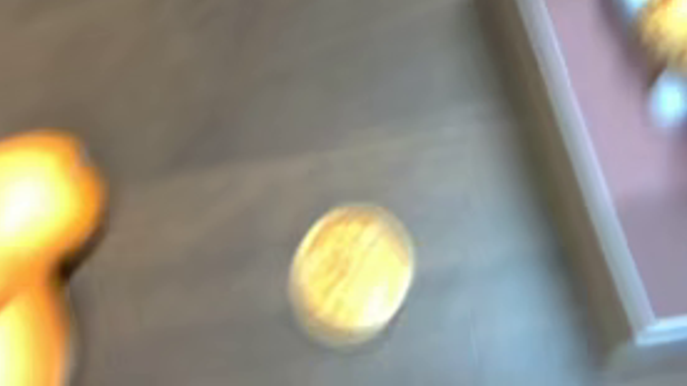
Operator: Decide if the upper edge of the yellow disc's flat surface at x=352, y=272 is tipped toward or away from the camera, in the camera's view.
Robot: away from the camera
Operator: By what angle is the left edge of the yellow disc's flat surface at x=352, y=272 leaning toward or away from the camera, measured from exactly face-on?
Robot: 7 deg away from the camera
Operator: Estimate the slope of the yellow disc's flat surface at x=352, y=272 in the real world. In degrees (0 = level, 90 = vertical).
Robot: 1 deg
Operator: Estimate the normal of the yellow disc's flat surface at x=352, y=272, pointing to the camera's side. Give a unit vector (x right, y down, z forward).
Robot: [-0.13, -0.27, -0.95]
